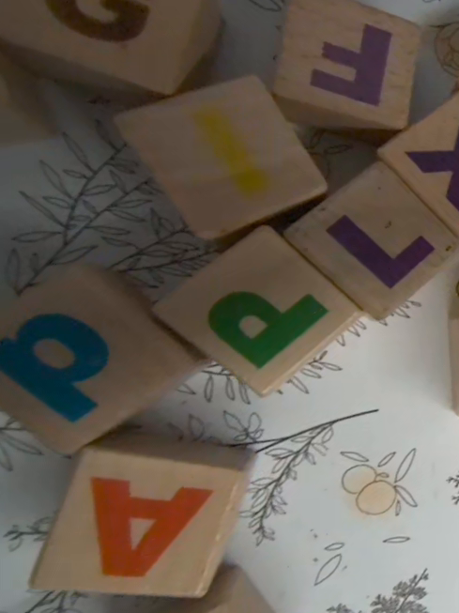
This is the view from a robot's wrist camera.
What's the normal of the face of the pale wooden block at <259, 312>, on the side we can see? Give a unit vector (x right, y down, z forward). (-0.11, -0.02, -0.99)
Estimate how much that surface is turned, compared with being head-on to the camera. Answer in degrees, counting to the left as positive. 5
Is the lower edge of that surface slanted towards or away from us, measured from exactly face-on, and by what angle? Towards us by 1 degree.
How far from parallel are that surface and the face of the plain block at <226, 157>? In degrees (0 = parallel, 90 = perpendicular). 0 degrees.
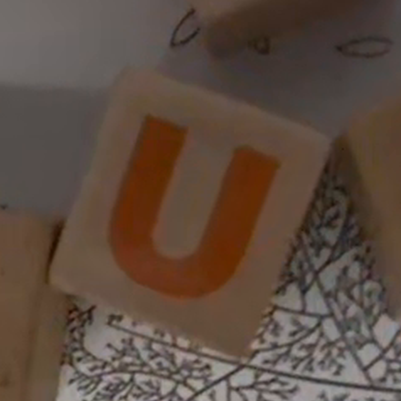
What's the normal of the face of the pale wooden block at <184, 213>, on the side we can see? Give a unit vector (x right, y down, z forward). (-0.04, -0.03, -1.00)
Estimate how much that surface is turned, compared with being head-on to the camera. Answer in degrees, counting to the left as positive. 3
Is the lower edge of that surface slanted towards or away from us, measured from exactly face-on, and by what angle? Towards us by 1 degree.
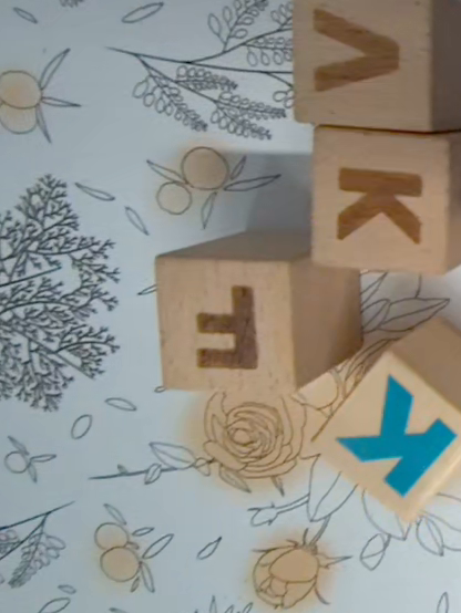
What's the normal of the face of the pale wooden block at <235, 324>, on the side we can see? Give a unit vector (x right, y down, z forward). (-0.56, 0.24, -0.80)
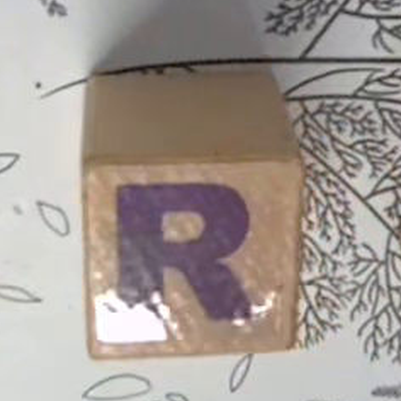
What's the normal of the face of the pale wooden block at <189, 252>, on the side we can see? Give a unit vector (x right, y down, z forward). (0.07, 0.45, -0.89)
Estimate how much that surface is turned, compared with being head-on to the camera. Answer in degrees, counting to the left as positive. -4
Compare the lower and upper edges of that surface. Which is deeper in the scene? The lower edge.
